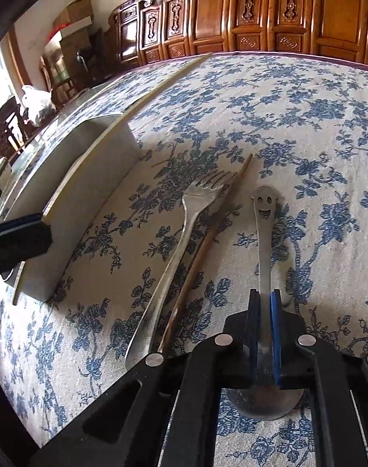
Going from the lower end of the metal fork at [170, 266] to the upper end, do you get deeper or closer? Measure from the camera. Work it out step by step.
Ends: upper [218, 163]; lower [136, 372]
Axis, lower to upper (right, down, forward): [0.39, -0.88, 0.27]
Result: deeper
